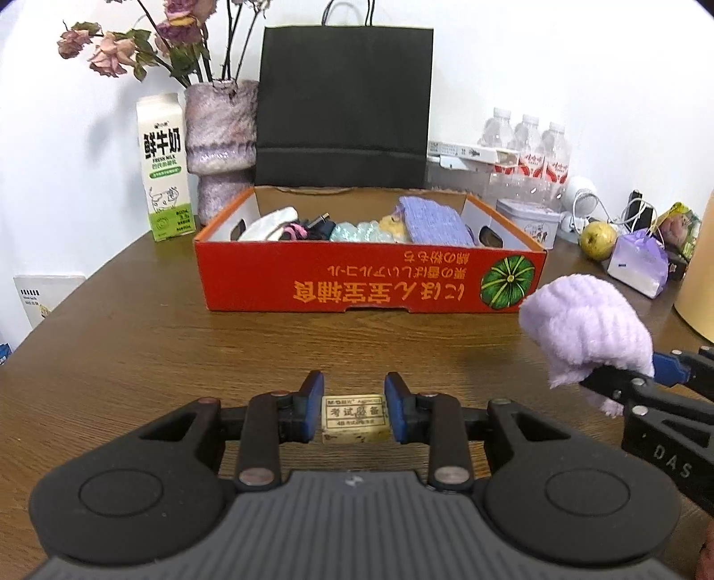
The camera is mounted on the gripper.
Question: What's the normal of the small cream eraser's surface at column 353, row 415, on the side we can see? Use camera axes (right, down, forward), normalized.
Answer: (0.01, -0.71, -0.70)

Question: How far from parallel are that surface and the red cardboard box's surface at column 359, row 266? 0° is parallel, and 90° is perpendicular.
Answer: 78°

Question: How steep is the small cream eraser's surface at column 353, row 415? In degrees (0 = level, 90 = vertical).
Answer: 15°

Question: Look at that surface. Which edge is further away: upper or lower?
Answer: the upper edge

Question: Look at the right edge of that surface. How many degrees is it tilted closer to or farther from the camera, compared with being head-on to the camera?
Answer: 0°

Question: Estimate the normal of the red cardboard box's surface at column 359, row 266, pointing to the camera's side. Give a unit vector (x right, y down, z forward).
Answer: (0.06, 0.53, -0.84)

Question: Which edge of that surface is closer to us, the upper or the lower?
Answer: the upper edge

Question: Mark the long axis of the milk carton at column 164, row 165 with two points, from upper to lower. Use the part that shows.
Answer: column 162, row 94 and column 173, row 237

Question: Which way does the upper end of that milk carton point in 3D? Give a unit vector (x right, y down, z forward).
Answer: (0.04, -0.89, -0.46)

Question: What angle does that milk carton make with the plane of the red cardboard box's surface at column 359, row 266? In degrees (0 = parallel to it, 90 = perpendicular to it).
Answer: 5°

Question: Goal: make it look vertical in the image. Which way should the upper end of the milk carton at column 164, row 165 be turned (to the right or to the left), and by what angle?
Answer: turn it 4° to the right

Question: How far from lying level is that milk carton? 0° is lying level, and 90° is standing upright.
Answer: 88°

